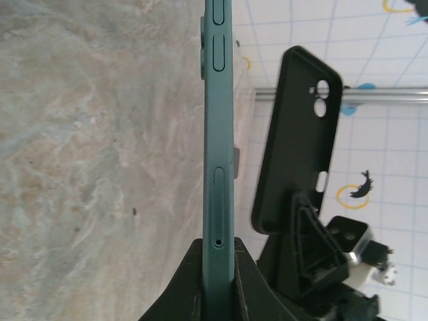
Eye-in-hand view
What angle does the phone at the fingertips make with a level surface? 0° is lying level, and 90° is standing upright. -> 7 deg
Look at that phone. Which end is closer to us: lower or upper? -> lower
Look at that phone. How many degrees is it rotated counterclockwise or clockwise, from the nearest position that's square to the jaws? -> 1 deg CW
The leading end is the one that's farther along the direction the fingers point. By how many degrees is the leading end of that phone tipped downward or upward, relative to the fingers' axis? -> 56 deg up
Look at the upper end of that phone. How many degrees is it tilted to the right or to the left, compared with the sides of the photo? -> 0 deg
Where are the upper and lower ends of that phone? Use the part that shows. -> (218, 0) and (217, 320)
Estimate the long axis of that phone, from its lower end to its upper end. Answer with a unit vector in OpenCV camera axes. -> [0.01, -0.99, 0.13]
